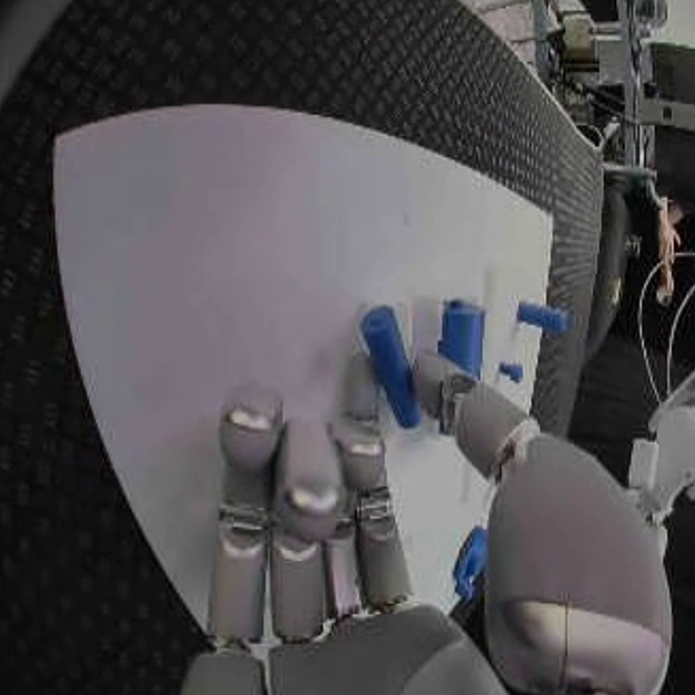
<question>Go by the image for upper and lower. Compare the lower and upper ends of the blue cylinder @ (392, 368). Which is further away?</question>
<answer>The lower end</answer>
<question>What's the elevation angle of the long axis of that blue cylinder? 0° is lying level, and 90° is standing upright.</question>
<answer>2°</answer>
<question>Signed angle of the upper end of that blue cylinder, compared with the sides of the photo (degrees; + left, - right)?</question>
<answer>19</answer>
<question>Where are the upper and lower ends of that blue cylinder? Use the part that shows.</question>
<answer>(371, 309) and (412, 427)</answer>
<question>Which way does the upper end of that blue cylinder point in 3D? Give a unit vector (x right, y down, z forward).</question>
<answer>(-0.41, -0.77, -0.49)</answer>
